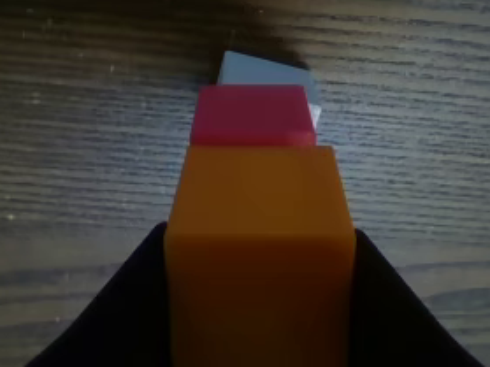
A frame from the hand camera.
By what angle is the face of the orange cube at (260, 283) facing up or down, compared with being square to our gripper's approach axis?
14 deg up
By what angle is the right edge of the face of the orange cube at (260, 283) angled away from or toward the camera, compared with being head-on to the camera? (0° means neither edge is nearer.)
2 deg away from the camera
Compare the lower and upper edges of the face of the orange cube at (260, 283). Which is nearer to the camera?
the upper edge
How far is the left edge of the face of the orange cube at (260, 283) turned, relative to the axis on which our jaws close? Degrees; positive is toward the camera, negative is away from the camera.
5
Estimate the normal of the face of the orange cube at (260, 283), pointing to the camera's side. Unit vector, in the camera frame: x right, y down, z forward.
x=0.00, y=0.43, z=-0.90
